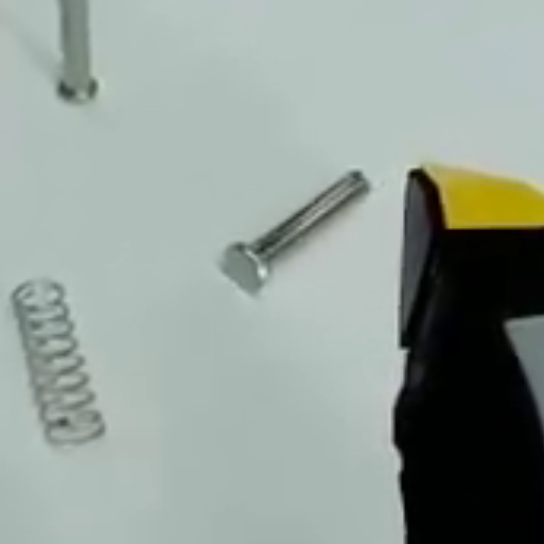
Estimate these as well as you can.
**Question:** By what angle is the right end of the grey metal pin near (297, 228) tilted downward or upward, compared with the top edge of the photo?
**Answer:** 38 degrees up.

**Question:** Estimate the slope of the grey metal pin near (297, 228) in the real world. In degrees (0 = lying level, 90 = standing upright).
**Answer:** 1 degree.

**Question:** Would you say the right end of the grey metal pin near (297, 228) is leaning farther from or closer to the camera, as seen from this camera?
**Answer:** Farther.

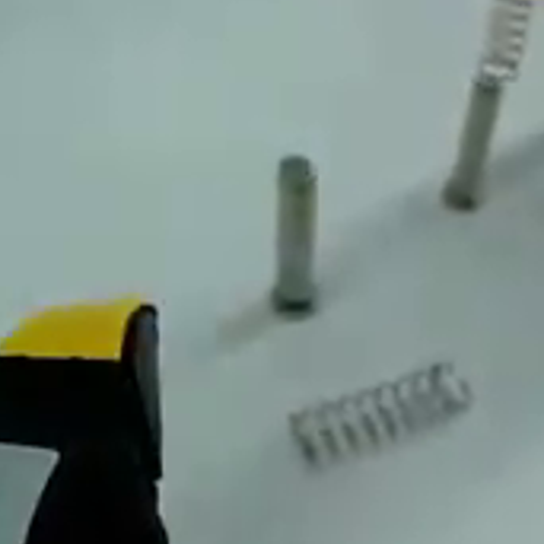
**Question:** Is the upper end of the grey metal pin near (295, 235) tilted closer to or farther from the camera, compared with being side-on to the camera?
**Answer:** Closer.

